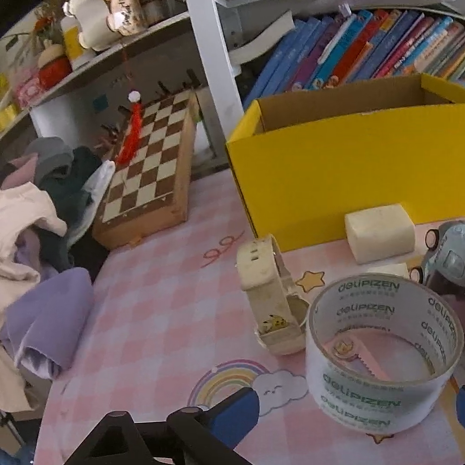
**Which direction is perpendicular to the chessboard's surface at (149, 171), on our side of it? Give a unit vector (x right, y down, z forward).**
(-0.36, -0.50, -0.79)

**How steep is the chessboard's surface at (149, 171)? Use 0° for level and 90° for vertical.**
25 deg

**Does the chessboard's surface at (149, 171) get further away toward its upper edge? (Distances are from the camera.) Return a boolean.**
true

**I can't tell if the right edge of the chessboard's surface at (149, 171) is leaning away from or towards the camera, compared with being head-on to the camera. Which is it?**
towards

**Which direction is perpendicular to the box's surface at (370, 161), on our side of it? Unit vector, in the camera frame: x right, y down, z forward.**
(-0.12, 0.55, -0.83)

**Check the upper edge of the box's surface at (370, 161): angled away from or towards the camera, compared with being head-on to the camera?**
towards

